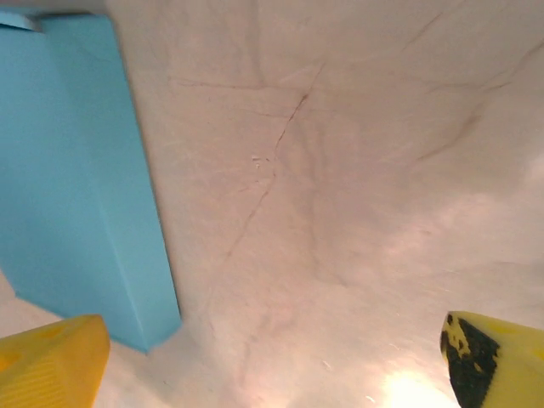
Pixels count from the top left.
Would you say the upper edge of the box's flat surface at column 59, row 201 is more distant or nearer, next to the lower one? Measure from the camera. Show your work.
Normal (right, down, forward): [-0.40, 0.50, -0.77]
Result: nearer
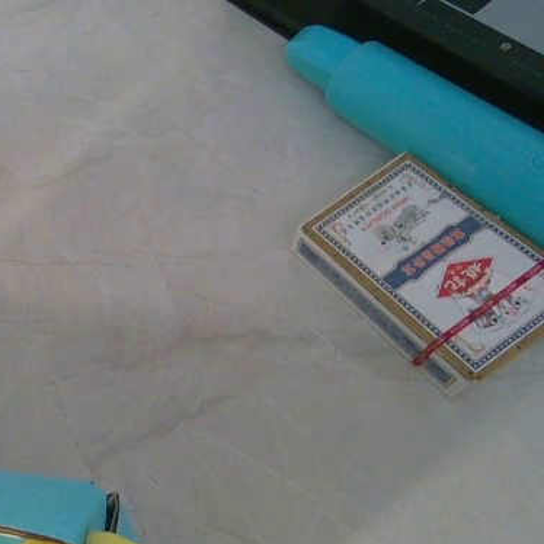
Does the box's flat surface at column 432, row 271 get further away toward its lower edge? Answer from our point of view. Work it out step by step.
Normal (right, down, forward): [0.10, -0.50, -0.86]
Result: nope
